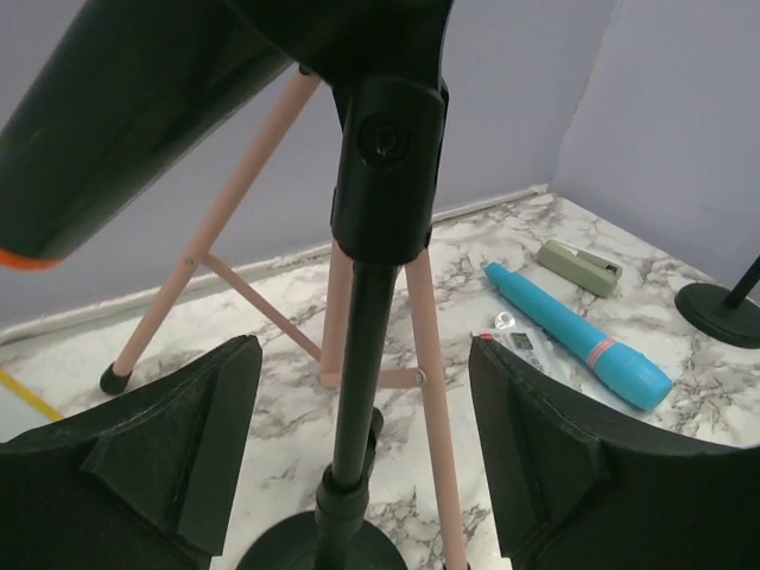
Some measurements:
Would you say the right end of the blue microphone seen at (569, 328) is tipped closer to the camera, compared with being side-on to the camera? yep
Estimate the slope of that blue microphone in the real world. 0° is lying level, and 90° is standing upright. 4 degrees
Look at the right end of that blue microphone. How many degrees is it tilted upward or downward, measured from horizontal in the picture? down by 37 degrees
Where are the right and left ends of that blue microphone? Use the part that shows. (662, 400) and (487, 266)
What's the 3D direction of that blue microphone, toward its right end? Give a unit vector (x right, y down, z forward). (0.50, 0.53, -0.69)
